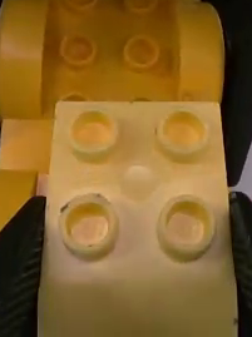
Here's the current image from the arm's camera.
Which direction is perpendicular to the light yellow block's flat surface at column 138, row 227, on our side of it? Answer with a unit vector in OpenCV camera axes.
x=0.04, y=-0.28, z=-0.96
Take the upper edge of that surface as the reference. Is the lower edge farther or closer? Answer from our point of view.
closer
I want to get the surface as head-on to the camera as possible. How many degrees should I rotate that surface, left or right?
turn it left by 4 deg
